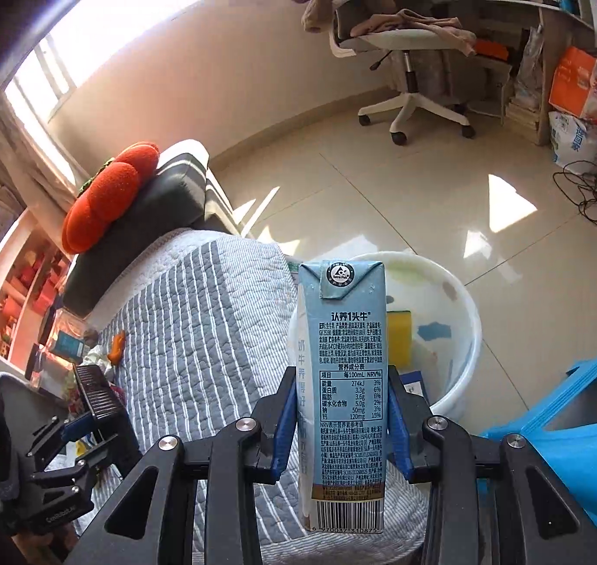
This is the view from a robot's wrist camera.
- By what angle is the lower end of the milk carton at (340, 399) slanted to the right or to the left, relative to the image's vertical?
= to the right by 1°
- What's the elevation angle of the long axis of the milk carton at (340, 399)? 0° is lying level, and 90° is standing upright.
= 17°
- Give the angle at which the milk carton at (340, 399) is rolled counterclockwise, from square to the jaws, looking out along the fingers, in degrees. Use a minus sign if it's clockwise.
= 1
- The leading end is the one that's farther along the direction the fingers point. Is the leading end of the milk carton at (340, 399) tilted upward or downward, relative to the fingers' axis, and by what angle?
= upward by 63°
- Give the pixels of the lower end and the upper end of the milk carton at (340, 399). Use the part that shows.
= (342, 534) and (338, 261)
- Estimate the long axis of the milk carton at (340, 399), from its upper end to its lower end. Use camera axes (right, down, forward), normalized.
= x=-0.02, y=0.96, z=-0.29
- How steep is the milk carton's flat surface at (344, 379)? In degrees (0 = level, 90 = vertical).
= 23°
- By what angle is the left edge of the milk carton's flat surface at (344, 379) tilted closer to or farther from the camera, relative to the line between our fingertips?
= 0°
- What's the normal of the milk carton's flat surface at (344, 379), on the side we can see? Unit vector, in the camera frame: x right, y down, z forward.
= x=-0.15, y=-0.29, z=-0.95
